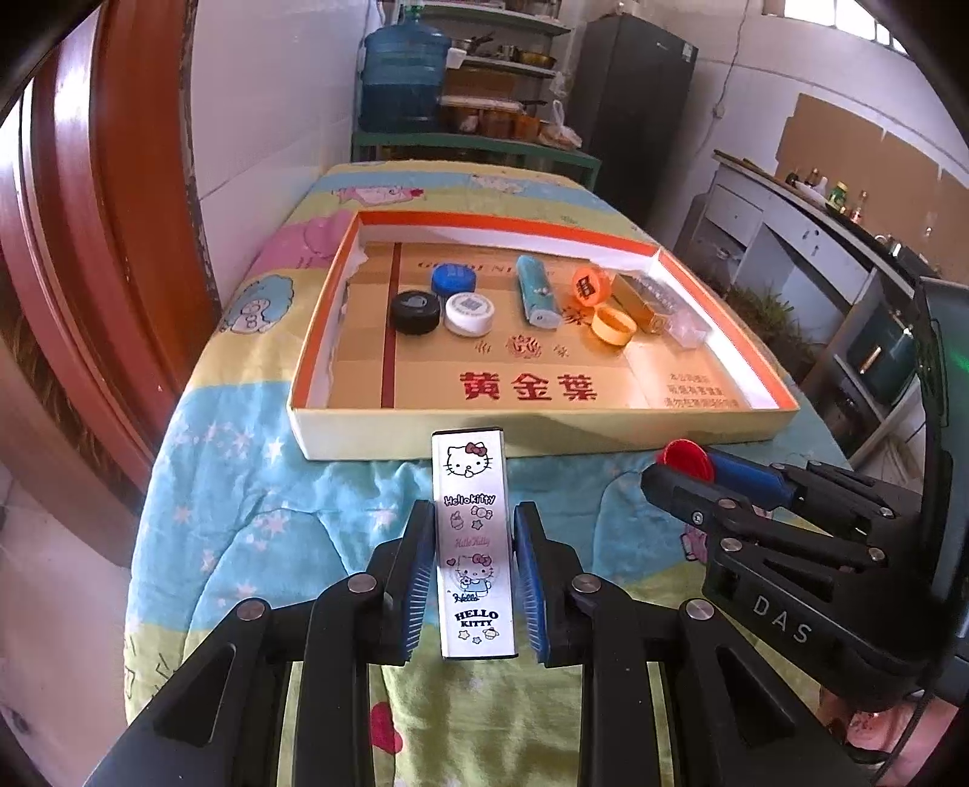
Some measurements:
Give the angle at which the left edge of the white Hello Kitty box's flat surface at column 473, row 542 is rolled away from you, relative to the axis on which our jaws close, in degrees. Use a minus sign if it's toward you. 1
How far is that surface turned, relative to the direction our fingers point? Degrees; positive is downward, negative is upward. -42
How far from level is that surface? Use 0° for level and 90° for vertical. 17°.
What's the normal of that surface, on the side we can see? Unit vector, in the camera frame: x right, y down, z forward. x=0.01, y=-0.49, z=-0.87
